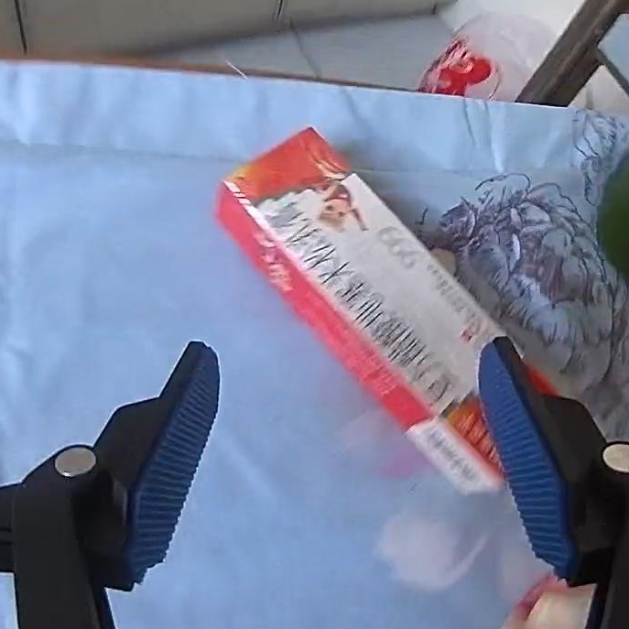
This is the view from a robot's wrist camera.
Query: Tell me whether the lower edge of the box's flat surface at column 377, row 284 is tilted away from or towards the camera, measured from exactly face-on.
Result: Towards.
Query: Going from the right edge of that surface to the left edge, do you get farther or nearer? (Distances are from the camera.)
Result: Nearer.
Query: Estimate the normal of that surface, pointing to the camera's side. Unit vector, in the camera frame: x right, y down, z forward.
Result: x=0.23, y=-0.28, z=-0.93
